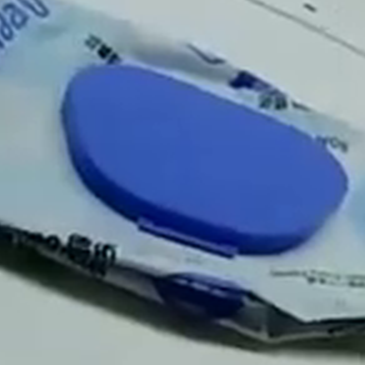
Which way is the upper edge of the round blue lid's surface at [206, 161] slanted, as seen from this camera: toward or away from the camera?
away
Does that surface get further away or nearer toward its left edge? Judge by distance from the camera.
nearer
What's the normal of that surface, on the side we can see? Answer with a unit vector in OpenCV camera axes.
(0.31, -0.70, -0.65)
